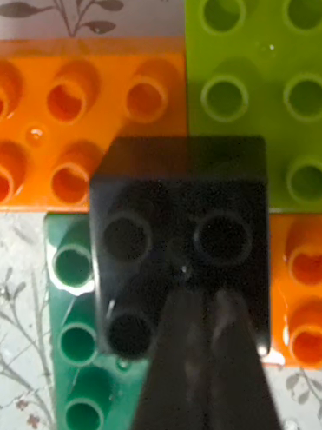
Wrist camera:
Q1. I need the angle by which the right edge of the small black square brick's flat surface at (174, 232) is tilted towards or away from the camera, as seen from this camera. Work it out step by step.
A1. Normal (right, down, forward): x=-0.14, y=0.30, z=-0.94
Result: Towards by 7 degrees.

